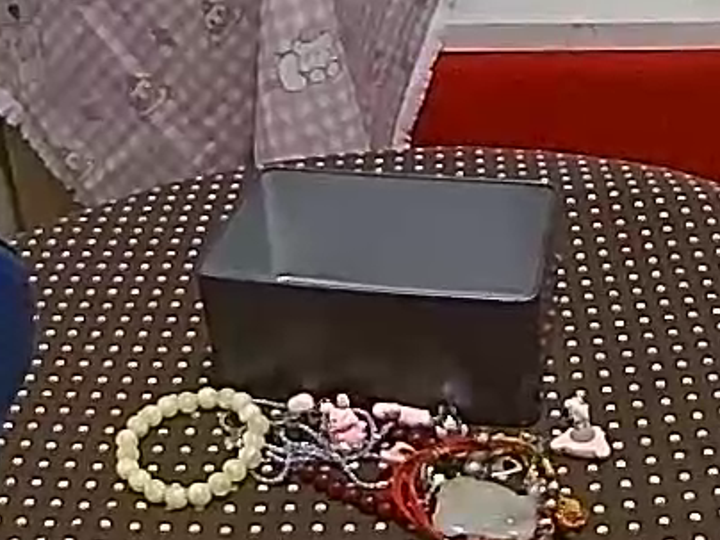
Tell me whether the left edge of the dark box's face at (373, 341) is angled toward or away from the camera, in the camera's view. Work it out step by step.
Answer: Normal (right, down, forward): x=-0.24, y=0.54, z=-0.81
Result: away
